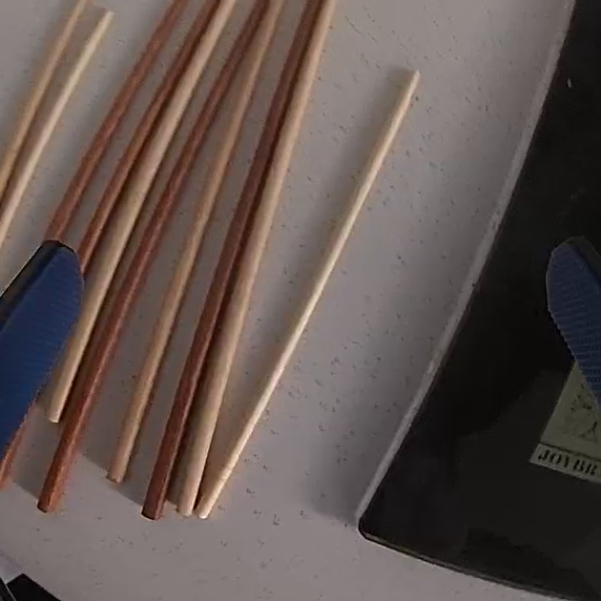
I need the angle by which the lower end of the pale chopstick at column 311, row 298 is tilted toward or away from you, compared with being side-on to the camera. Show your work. Ends: lower column 201, row 517; upper column 415, row 71
Axis, upper to lower (right, down, forward): x=-0.43, y=0.90, z=0.01
Result: 0 deg.
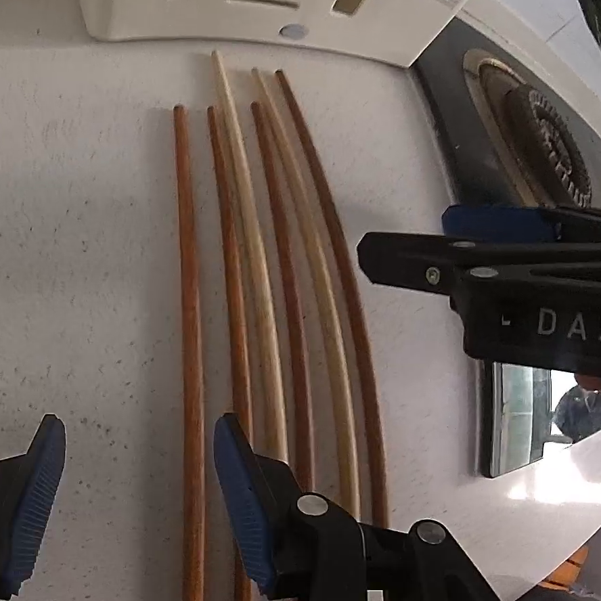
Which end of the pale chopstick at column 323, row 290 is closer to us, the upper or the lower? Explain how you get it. Ends: lower column 351, row 518; upper column 257, row 69
Axis, upper to lower (right, down, forward): x=0.19, y=0.97, z=-0.16
Result: Lower.
